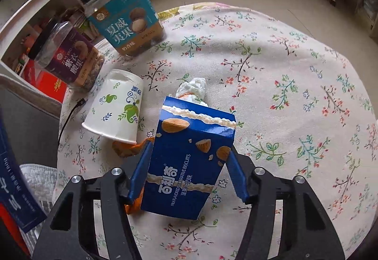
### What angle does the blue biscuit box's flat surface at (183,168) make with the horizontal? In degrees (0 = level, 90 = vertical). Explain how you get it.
Normal (right, down, forward): x=0.03, y=0.28, z=-0.96
Up: x=-0.27, y=-0.23, z=-0.93
Result: 35°

